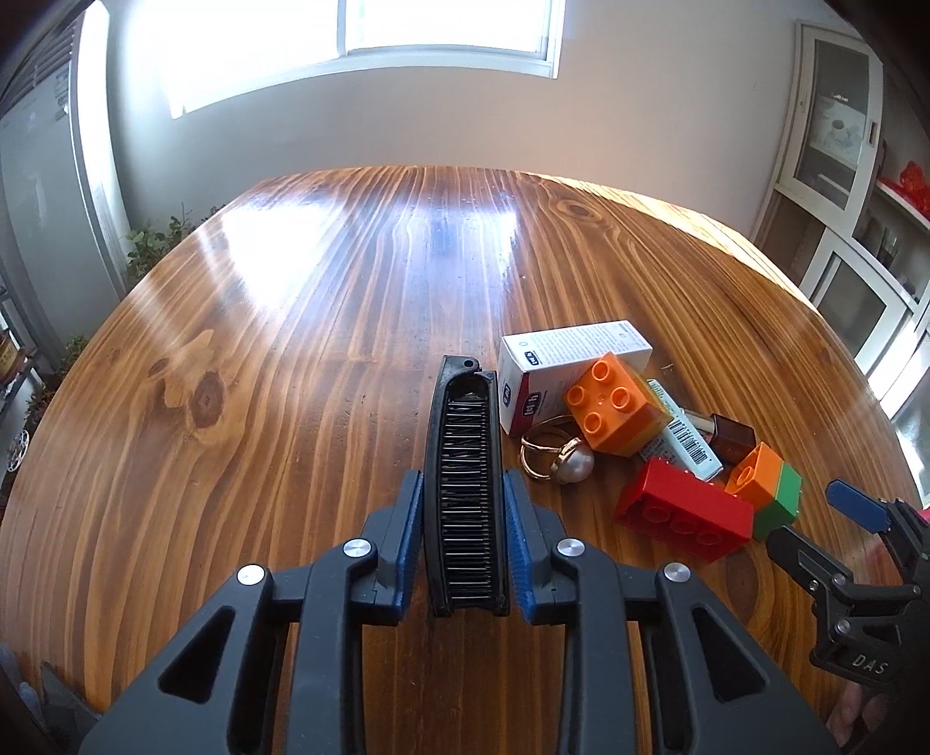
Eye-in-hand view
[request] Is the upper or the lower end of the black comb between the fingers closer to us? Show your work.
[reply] Ends: upper column 464, row 356; lower column 463, row 616
Axis, lower to upper (right, down, forward): x=0.00, y=-0.75, z=0.66
Result: Lower
